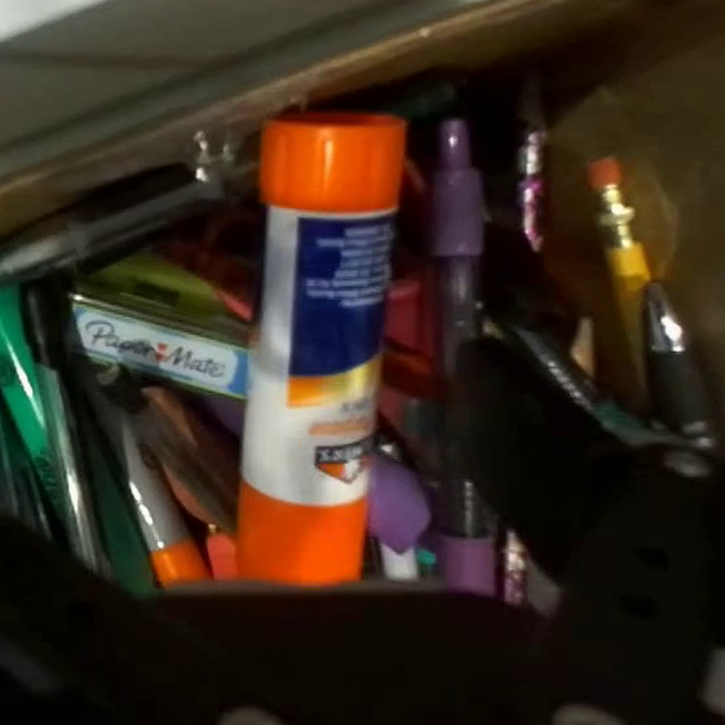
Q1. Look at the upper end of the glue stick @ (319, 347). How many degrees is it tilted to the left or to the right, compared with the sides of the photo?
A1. 8 deg to the right

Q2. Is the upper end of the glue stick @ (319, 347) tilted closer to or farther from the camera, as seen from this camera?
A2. closer to the camera

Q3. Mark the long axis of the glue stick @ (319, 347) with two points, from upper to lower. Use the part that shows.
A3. (353, 113) and (285, 585)

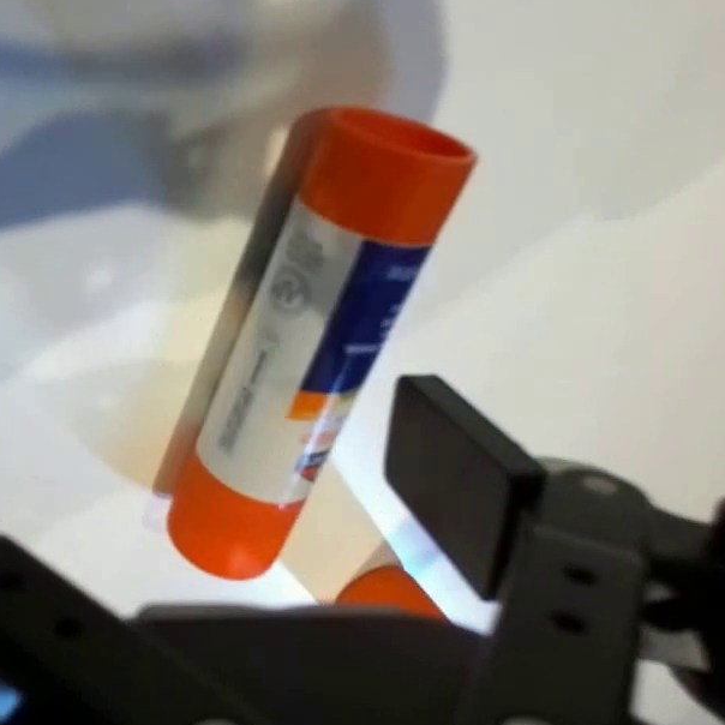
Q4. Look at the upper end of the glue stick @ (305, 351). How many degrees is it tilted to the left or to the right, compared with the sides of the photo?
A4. 24 deg to the right

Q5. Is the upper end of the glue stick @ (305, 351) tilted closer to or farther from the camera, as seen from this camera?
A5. closer to the camera

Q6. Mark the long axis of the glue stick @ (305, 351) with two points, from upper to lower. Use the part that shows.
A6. (410, 120) and (205, 570)

